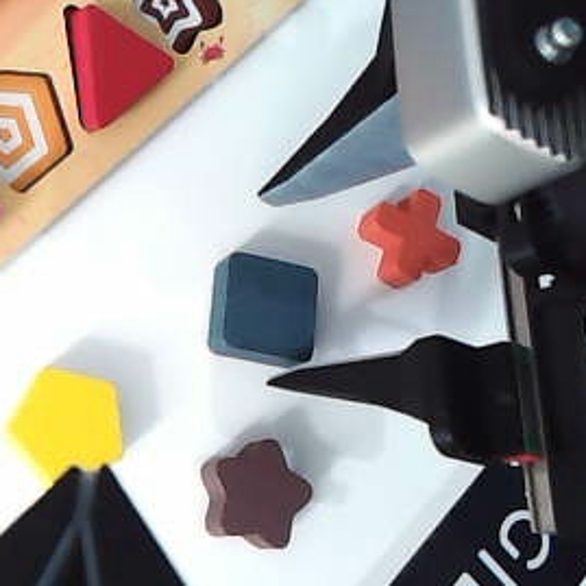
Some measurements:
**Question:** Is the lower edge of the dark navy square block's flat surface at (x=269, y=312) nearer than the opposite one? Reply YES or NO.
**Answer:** YES

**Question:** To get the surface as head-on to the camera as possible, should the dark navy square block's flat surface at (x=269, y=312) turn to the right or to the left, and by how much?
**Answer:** Turn it 27 degrees left.

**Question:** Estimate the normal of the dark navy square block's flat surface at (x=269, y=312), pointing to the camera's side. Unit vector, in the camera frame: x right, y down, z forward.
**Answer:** (0.46, -0.22, -0.86)

